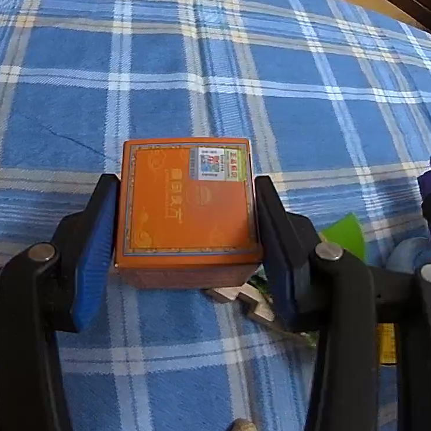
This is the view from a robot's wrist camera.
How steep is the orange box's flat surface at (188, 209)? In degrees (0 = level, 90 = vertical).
14°
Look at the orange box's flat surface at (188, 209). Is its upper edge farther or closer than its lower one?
farther
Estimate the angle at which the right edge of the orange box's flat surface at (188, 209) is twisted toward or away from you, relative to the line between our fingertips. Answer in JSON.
{"direction": "toward", "degrees": 1}
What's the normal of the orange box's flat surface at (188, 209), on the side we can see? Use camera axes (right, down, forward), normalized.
[0.06, -0.27, -0.96]
